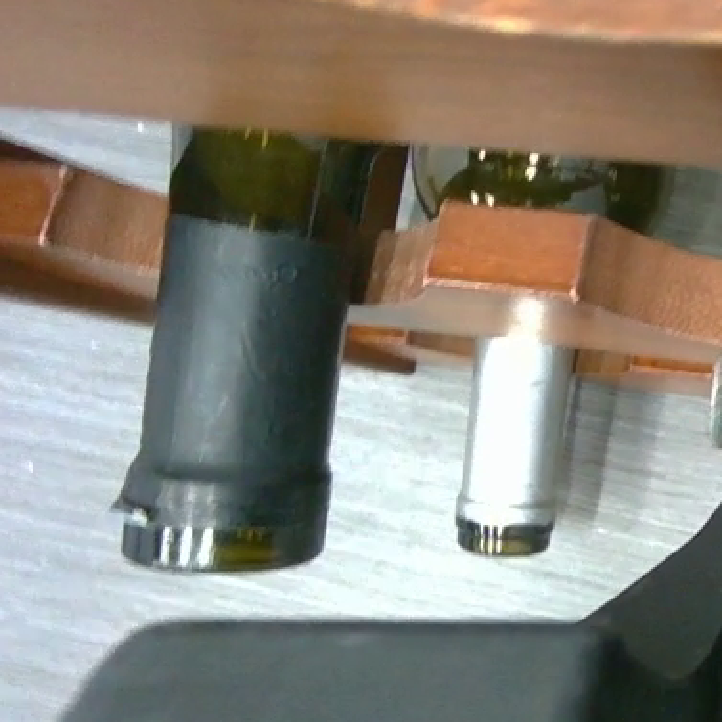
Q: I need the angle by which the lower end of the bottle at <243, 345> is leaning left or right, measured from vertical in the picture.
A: Left by 6 deg
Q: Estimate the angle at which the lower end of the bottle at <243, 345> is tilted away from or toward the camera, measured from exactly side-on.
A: Toward by 1 deg
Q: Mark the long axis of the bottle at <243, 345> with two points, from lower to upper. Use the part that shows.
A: <222, 571> and <266, 121>
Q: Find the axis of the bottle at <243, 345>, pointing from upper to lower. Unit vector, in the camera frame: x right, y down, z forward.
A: [-0.09, 1.00, -0.01]
